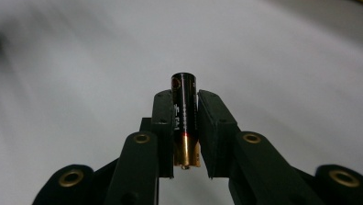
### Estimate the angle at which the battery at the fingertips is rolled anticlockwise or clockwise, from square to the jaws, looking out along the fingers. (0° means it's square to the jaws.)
2 degrees anticlockwise

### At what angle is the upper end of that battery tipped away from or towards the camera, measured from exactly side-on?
17 degrees away

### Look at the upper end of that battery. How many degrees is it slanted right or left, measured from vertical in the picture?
3 degrees left

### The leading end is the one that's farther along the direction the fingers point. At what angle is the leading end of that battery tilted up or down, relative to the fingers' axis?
49 degrees up

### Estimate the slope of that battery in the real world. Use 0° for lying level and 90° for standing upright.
6 degrees

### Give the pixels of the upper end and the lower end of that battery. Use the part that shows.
(182, 72) and (188, 168)

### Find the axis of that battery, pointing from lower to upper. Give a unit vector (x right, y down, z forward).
[-0.04, -0.94, 0.35]

